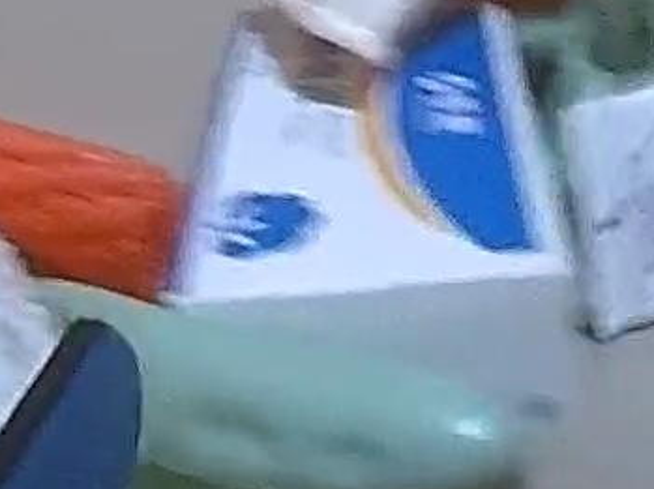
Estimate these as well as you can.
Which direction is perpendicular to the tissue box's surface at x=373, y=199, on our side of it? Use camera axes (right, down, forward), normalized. (-0.11, -0.82, -0.56)
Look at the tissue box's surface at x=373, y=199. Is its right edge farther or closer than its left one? Closer.
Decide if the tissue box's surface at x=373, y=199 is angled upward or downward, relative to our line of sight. Up.
